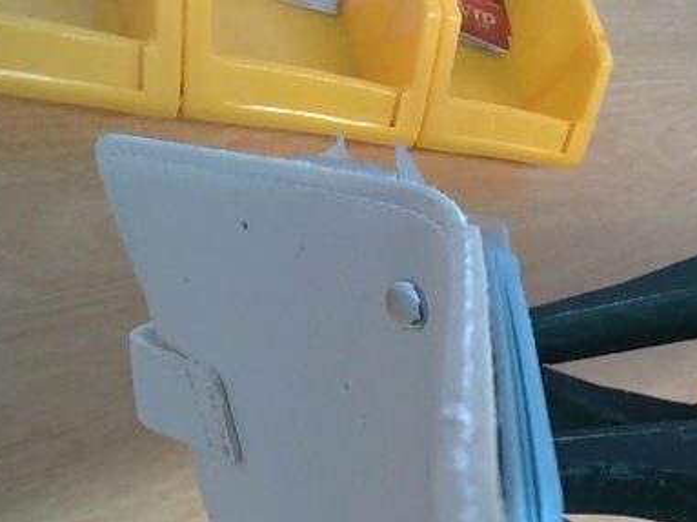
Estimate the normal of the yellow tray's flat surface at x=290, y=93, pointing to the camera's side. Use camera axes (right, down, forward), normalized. (0.41, 0.45, -0.80)
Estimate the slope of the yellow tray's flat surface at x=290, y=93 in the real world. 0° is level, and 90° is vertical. 55°
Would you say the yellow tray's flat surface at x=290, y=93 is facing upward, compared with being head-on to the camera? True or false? false
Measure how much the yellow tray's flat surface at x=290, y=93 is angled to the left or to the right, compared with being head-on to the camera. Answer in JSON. {"direction": "right", "degrees": 21}
